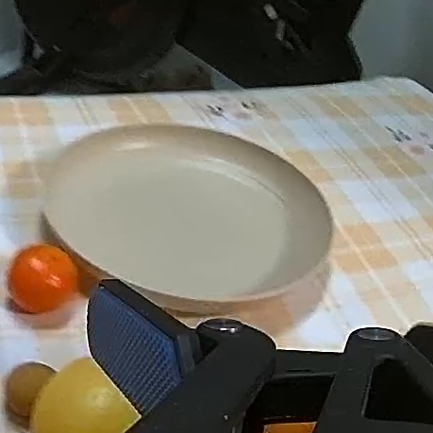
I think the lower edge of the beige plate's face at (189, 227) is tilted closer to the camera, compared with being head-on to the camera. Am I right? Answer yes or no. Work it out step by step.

Normal (right, down, forward): (0.23, -0.78, -0.59)
Result: yes

